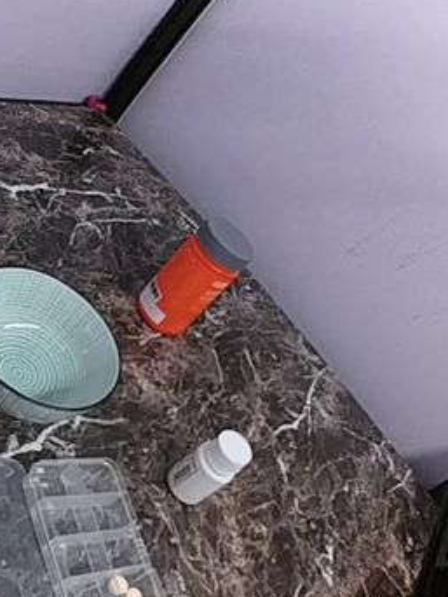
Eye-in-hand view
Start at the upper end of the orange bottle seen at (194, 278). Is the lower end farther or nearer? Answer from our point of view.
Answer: farther
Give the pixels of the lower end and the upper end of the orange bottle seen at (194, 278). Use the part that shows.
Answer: (149, 326) and (239, 231)
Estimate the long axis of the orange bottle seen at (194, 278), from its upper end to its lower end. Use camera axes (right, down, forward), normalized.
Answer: x=-0.63, y=0.63, z=0.45
